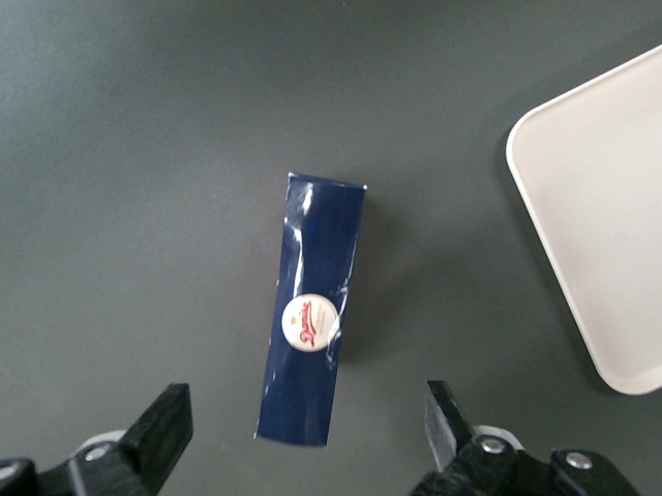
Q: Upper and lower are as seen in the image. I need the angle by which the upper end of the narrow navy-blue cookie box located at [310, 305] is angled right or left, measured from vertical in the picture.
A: right by 9°
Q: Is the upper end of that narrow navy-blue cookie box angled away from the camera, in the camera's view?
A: no
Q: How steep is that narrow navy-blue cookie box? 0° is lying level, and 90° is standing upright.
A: 2°
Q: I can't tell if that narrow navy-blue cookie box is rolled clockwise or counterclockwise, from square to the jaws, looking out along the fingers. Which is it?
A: clockwise
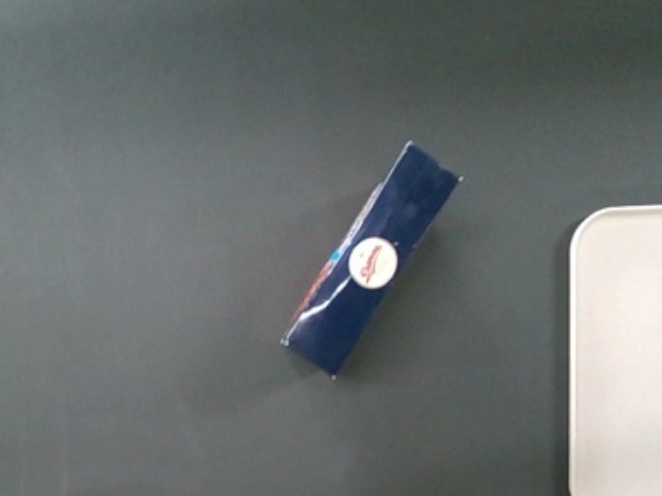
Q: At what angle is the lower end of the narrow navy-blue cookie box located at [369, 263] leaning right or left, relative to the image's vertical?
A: left by 32°
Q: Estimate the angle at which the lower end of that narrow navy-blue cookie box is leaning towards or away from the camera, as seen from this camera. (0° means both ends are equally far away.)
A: towards by 2°
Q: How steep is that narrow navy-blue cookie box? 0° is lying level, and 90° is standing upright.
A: 8°
